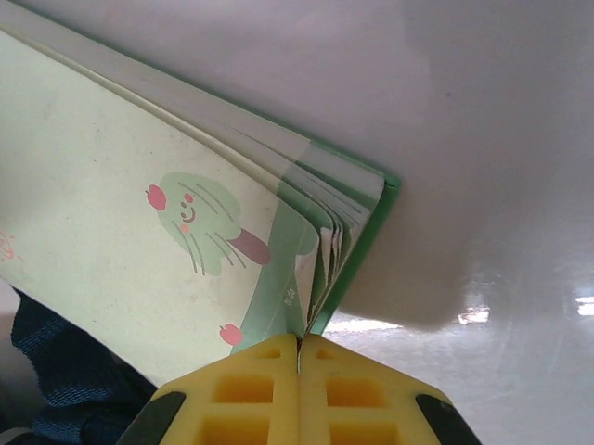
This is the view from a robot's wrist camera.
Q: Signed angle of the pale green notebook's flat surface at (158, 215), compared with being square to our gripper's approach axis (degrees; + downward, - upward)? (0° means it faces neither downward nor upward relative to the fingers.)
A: 0
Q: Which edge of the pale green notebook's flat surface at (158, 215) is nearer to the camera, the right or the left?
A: The right edge.
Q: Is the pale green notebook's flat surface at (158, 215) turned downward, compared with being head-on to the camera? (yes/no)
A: Yes.
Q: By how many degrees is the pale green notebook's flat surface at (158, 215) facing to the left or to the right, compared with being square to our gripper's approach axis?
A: To the left by 20°.
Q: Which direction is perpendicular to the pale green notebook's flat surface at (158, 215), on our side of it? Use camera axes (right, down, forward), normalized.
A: [-0.35, 0.42, -0.84]
